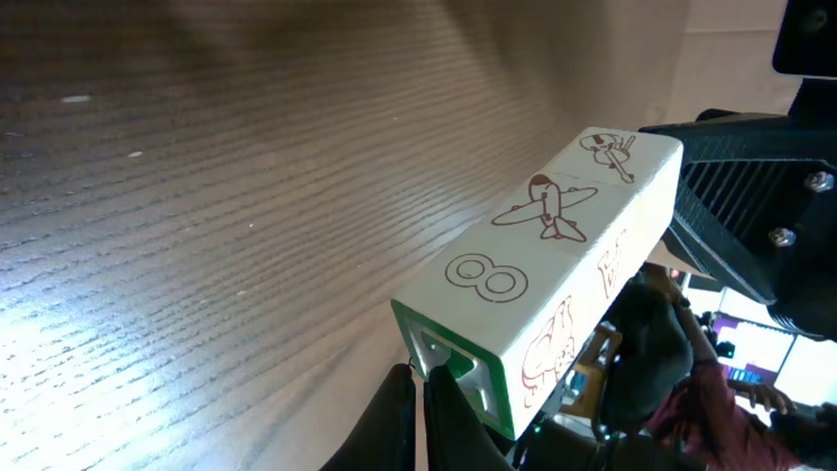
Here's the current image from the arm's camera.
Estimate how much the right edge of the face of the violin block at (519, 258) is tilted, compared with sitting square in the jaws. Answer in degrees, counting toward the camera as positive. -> 8
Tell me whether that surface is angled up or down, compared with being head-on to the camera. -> Up
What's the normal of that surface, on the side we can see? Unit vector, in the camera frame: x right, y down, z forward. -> [-0.13, -0.75, -0.64]
